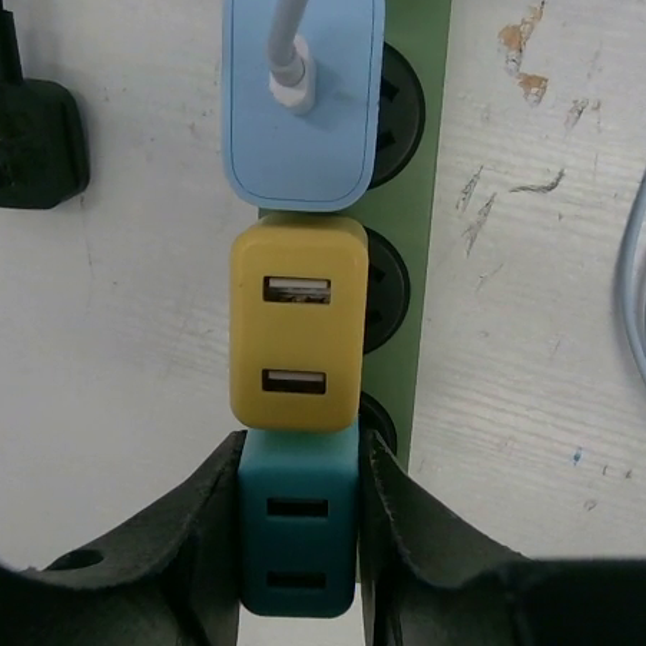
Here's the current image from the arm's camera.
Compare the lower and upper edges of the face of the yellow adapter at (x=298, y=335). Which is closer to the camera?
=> upper
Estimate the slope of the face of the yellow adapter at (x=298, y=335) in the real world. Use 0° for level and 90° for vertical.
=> 6 degrees
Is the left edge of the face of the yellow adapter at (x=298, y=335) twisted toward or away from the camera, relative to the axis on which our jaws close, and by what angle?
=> 0 degrees
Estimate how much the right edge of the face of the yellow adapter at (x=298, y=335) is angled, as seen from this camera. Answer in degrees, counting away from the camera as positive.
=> -3
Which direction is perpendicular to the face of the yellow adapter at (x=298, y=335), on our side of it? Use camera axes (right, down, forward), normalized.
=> x=-0.01, y=0.26, z=-0.97
